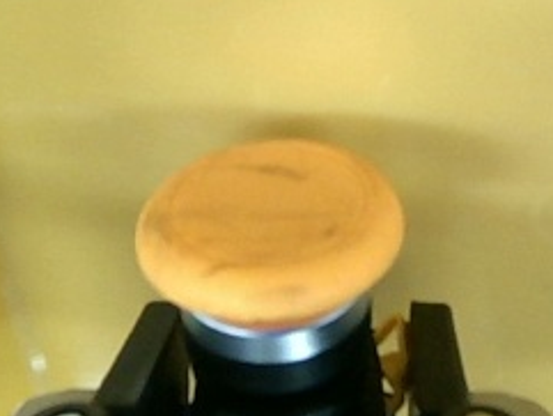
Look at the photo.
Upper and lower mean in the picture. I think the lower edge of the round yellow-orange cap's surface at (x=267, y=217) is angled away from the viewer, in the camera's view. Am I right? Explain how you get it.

Normal (right, down, forward): x=-0.05, y=-0.79, z=-0.61
Result: no

